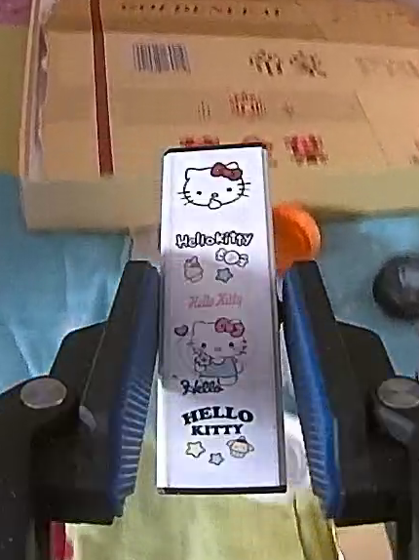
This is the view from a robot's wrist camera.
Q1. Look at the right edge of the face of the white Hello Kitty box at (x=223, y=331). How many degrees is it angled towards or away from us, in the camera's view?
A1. towards by 6 deg

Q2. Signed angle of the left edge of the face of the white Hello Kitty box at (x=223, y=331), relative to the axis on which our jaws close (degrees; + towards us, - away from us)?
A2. -7

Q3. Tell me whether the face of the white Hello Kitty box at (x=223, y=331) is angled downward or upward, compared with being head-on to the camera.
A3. up

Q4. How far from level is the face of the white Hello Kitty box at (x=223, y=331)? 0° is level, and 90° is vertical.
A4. 21 deg

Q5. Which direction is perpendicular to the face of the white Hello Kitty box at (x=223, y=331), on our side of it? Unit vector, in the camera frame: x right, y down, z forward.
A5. (-0.12, -0.34, -0.93)

